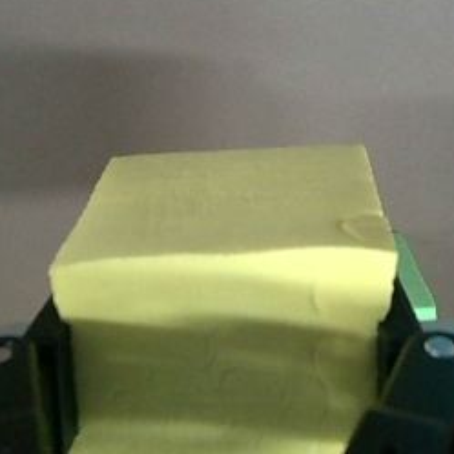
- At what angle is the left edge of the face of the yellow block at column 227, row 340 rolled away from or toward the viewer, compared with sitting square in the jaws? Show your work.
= Normal (right, down, forward): (-0.01, 0.48, -0.88)
Line between the fingertips: (1.00, 0.00, -0.07)
Result: Toward by 3°
